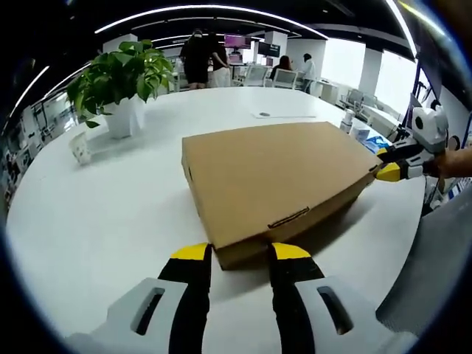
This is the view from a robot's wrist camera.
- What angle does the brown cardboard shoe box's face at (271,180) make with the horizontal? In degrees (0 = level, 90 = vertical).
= 2 degrees
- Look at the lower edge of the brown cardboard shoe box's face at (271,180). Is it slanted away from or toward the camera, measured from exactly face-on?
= toward the camera
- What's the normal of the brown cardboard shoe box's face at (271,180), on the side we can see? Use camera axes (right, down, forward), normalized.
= (0.02, -0.72, -0.70)
